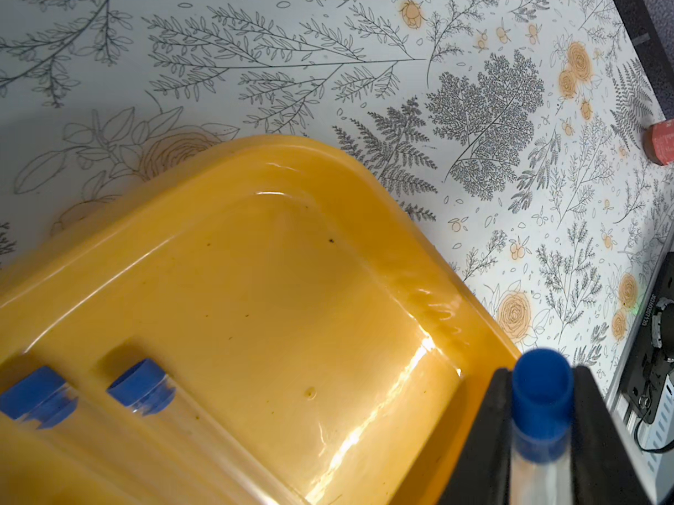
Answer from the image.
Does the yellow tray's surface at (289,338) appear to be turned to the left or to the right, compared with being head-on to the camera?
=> right
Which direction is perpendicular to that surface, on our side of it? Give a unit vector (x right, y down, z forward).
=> (0.29, 0.01, -0.96)
